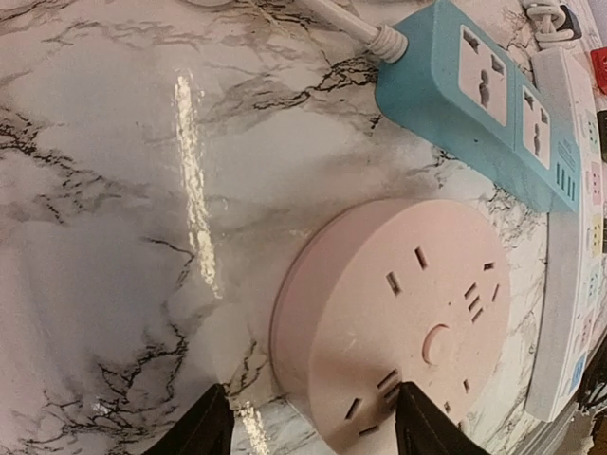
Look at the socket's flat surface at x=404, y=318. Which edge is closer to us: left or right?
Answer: Left.
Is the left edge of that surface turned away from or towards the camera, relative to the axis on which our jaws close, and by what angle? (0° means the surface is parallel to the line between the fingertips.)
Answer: Towards by 27°.
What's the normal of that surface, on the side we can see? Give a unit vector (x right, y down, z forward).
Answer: x=0.43, y=0.05, z=-0.90
